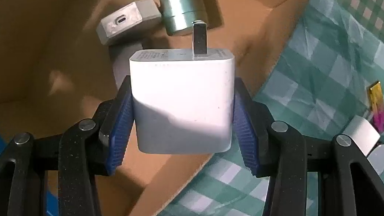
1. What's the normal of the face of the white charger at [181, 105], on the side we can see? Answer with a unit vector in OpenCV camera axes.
x=0.01, y=0.42, z=-0.91
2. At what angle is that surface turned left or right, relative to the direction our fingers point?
2° left
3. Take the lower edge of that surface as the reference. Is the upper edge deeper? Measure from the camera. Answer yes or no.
no
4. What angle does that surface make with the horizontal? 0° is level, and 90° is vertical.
12°
